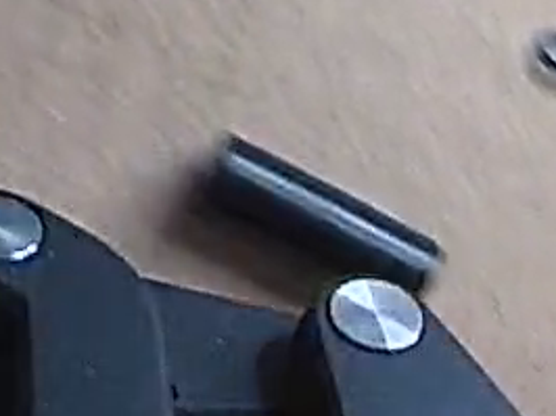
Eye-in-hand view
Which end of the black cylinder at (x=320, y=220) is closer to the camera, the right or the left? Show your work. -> Ends: right (x=438, y=271); left (x=201, y=167)
Axis, left to right (right, down, forward): (0.84, 0.40, 0.36)
Result: Left.
